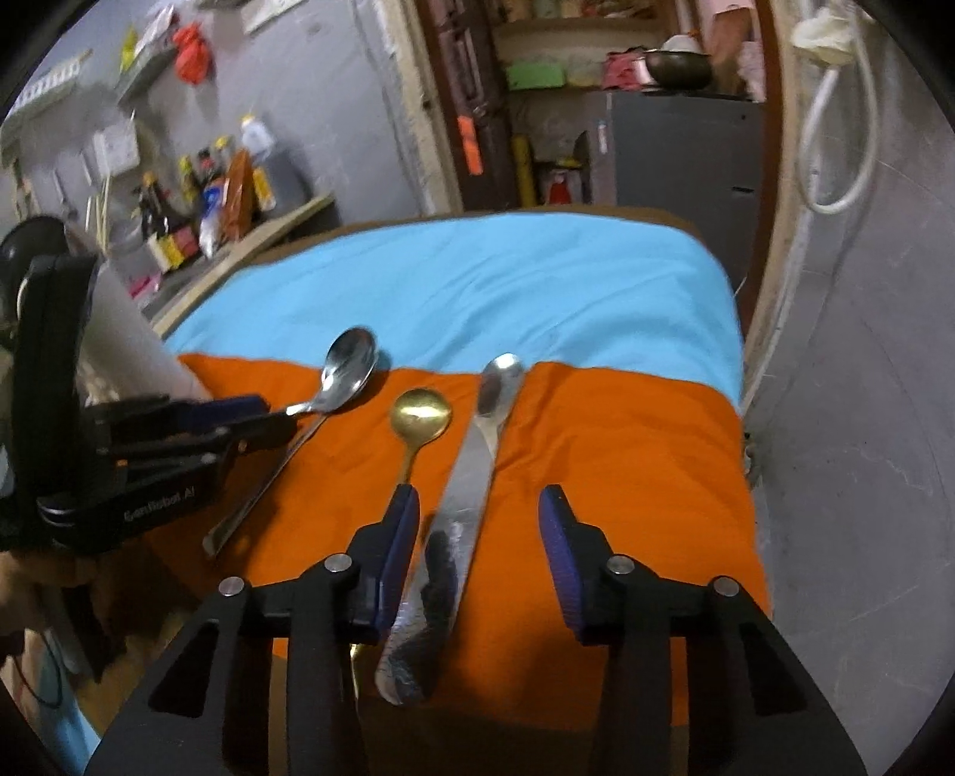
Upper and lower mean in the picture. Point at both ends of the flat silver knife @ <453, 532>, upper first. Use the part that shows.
<509, 353> and <395, 705>
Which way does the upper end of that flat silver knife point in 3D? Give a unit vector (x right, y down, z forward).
(0.26, -0.72, 0.65)
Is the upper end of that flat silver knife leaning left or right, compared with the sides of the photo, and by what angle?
right by 18 degrees
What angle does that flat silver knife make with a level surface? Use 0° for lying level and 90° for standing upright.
0 degrees
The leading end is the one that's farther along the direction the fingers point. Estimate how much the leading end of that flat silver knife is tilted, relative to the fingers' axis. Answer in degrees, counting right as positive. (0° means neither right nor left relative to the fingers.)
18
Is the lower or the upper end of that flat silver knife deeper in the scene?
the upper end
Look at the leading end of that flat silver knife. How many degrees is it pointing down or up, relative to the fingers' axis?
up by 35 degrees
